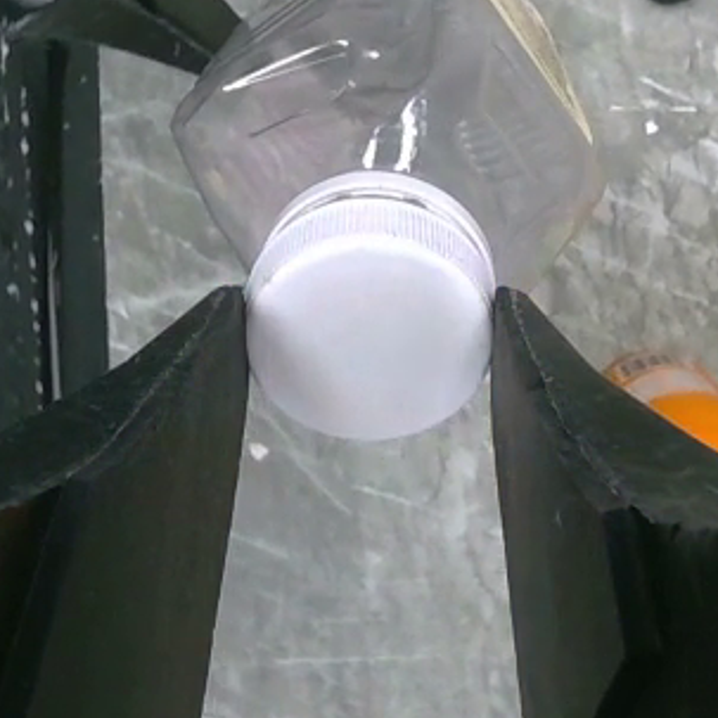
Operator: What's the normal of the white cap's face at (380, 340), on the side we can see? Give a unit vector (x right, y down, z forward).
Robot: [-0.05, 0.56, -0.83]
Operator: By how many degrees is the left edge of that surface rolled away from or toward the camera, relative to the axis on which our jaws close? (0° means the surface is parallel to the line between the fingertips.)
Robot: 0°
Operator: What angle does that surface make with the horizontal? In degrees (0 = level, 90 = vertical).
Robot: 14°
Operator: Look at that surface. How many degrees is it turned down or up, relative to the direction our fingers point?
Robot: Up by 26°
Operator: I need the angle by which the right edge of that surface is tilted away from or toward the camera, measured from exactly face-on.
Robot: Toward by 2°
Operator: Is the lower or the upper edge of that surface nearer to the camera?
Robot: Upper
